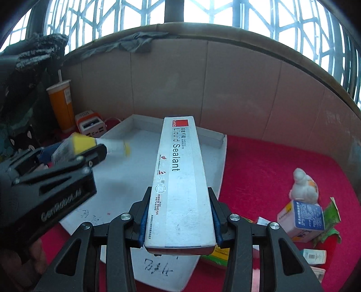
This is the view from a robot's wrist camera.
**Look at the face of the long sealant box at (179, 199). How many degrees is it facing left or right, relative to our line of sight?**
left by 4°

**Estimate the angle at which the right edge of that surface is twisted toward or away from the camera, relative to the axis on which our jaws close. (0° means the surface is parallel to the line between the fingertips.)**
toward by 4°

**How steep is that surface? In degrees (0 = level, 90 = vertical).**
6°

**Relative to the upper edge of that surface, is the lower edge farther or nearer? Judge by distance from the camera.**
nearer

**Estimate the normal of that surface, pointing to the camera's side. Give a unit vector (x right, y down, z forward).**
[-0.05, -0.81, -0.58]

